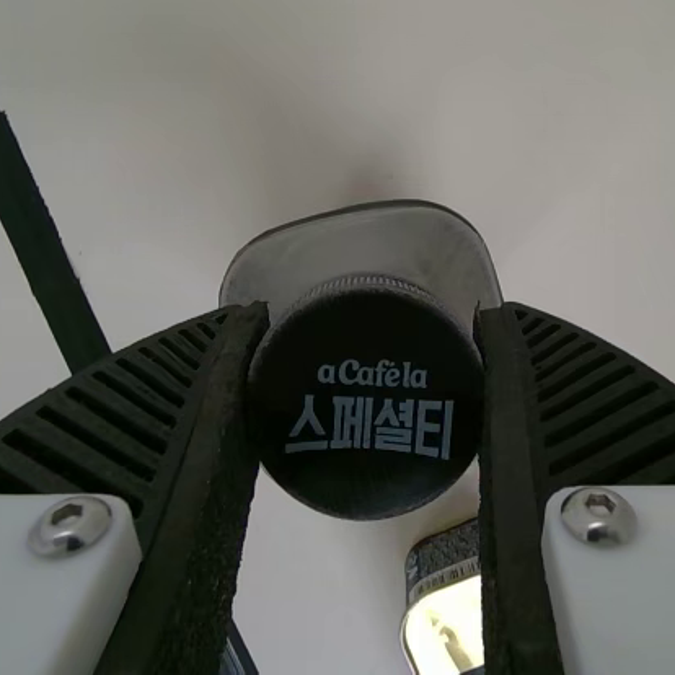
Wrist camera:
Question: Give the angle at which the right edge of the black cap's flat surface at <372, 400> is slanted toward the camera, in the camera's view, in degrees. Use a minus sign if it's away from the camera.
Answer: 5

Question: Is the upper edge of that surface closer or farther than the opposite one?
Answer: closer

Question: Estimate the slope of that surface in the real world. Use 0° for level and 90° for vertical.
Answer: 3 deg

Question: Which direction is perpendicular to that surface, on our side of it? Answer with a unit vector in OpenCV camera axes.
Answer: x=-0.13, y=0.18, z=-0.98

